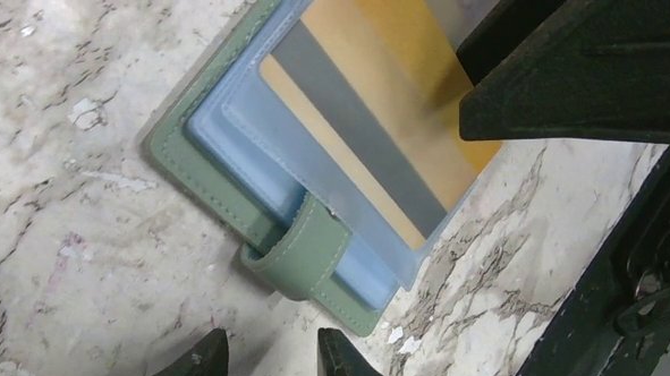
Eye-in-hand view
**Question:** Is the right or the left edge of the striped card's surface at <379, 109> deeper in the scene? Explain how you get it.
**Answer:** Normal (right, down, forward): (0.54, 0.09, -0.84)
Result: The right edge.

